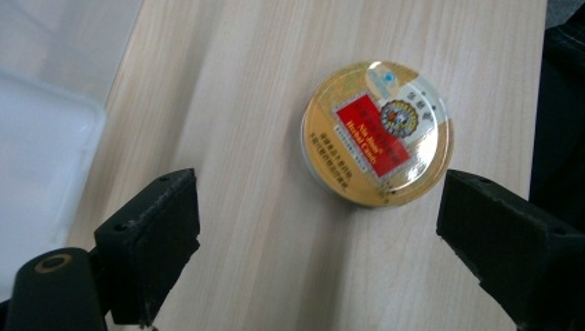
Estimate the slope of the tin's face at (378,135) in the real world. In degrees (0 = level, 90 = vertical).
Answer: 0 degrees.
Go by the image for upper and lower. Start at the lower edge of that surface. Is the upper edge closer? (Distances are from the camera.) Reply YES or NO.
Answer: NO
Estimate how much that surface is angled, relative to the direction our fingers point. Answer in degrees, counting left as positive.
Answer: 0
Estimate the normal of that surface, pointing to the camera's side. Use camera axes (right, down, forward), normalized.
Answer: x=0.01, y=-0.17, z=-0.99
